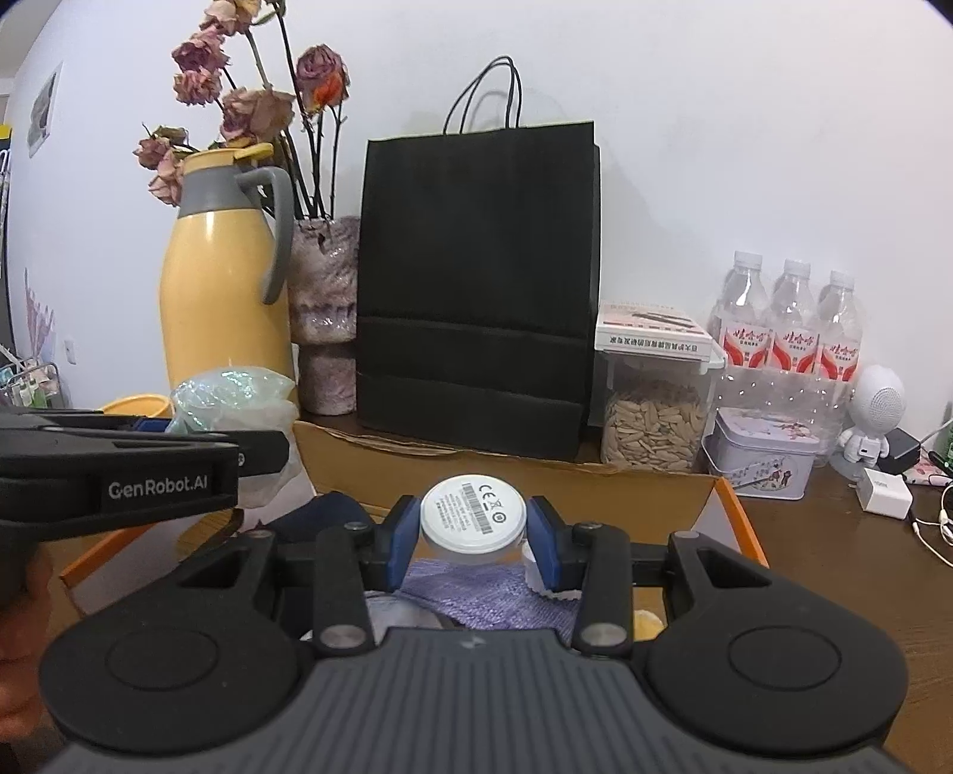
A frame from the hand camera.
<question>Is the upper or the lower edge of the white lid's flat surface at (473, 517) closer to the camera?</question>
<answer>lower</answer>
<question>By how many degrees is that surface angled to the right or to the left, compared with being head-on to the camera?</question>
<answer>3 degrees right</answer>
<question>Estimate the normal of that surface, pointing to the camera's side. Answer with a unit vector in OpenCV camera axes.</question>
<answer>(0.04, -0.87, -0.48)</answer>
